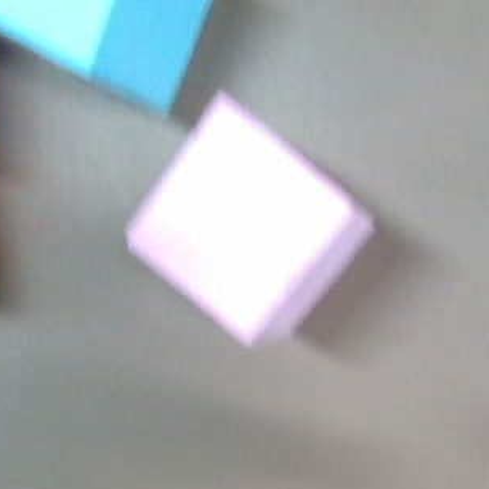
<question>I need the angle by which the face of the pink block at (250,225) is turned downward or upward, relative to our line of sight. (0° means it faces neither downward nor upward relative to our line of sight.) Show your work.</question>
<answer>Normal (right, down, forward): [-0.33, -0.07, -0.94]
Result: Upward by 6 deg.</answer>
